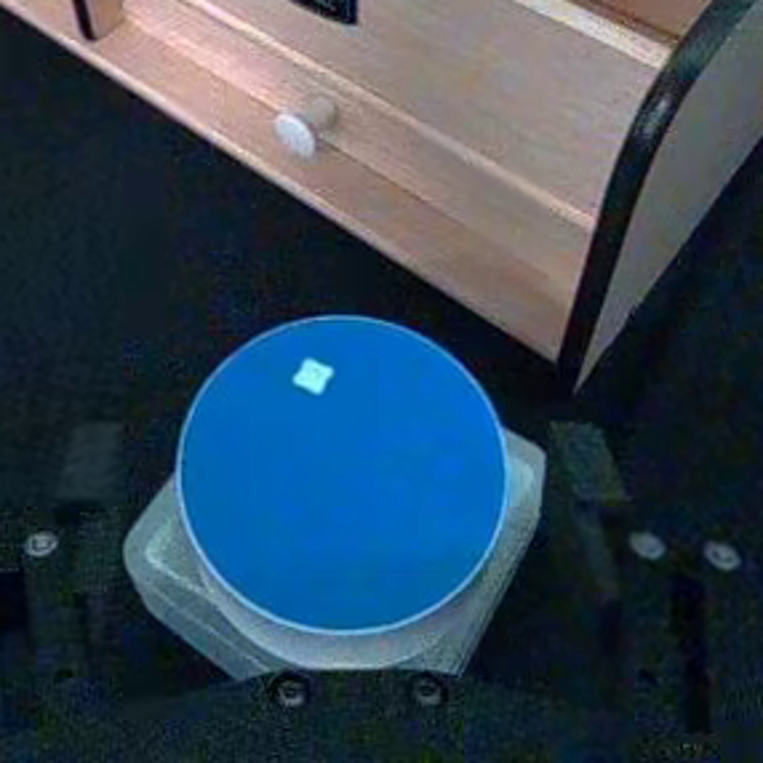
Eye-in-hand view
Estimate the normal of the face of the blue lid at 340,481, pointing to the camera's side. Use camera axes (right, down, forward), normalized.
x=0.00, y=-0.45, z=-0.89
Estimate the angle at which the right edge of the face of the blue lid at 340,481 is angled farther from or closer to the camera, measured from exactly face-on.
2° closer
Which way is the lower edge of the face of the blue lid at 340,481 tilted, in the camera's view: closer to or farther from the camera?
Closer
